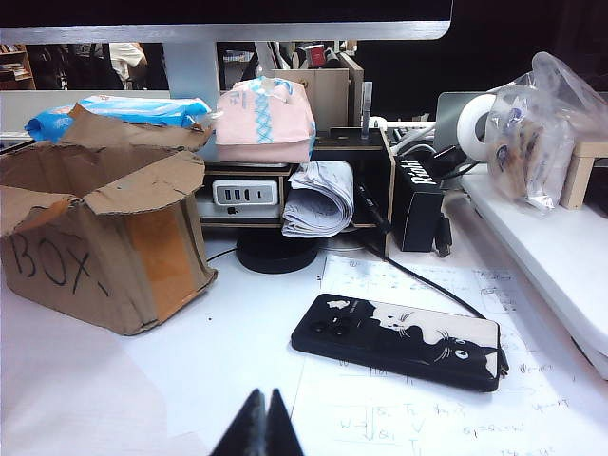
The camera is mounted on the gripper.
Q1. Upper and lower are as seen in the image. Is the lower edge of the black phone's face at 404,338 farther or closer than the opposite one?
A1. Closer.

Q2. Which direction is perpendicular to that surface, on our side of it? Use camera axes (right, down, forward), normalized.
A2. x=-0.07, y=-0.91, z=-0.40

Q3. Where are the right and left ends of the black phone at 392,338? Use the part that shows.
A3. 500,363 and 295,316

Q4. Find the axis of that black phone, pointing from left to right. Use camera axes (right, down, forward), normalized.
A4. x=0.90, y=0.12, z=-0.42

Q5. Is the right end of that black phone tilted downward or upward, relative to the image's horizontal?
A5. Downward.

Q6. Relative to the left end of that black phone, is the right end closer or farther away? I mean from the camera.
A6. Closer.

